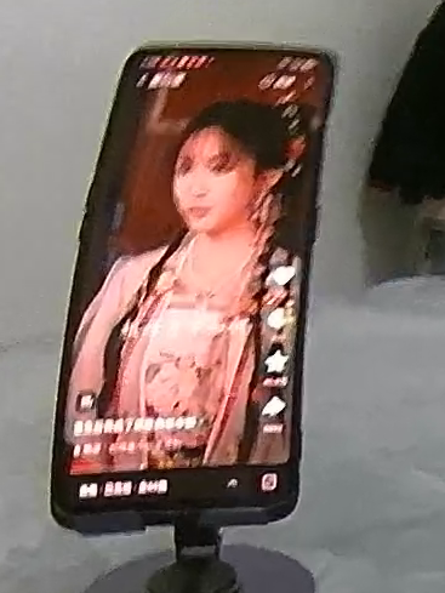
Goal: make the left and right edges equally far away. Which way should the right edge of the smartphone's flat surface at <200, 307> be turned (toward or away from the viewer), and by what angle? Turn it away from the viewer by 2 degrees
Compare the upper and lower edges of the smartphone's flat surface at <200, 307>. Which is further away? Upper
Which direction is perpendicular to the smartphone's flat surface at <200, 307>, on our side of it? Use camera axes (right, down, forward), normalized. x=0.00, y=-0.39, z=-0.92
